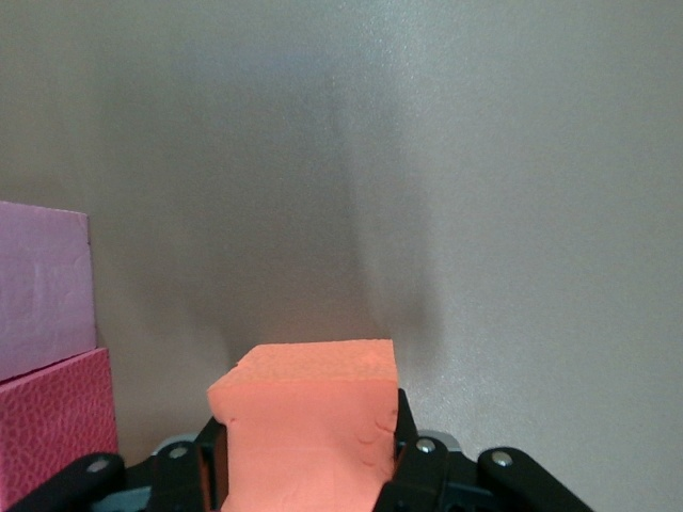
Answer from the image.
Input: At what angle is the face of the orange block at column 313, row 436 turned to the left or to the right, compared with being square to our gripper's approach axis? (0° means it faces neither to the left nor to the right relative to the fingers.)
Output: 0°
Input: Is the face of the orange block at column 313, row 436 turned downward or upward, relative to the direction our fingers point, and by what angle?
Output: 0°
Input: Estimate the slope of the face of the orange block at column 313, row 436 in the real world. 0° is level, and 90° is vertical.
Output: 7°
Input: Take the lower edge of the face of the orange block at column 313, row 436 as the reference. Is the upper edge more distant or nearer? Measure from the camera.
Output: nearer
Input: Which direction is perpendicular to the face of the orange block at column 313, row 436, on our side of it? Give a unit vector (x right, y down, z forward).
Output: [-0.01, 0.12, -0.99]
